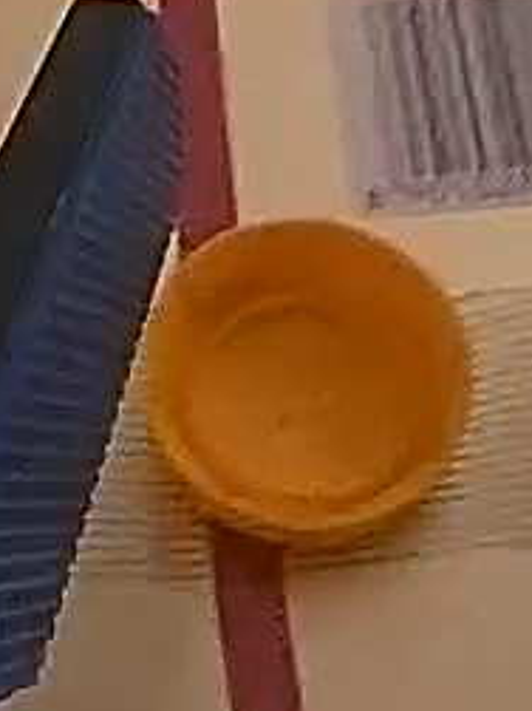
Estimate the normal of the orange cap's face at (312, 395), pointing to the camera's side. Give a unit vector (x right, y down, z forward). x=-0.07, y=-0.18, z=-0.98
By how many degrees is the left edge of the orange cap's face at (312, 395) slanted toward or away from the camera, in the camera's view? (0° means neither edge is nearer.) Away by 3 deg.
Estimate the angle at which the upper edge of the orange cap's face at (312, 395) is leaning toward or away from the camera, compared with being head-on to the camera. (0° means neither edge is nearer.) Away by 9 deg.
